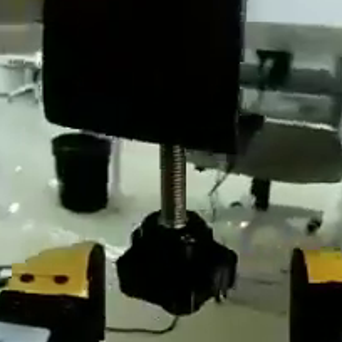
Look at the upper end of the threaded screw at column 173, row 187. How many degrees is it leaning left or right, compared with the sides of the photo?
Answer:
0°
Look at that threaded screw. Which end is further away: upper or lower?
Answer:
the lower end
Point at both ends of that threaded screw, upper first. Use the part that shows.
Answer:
column 173, row 145 and column 173, row 228
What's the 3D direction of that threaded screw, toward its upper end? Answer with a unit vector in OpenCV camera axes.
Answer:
x=0.00, y=-0.92, z=-0.39
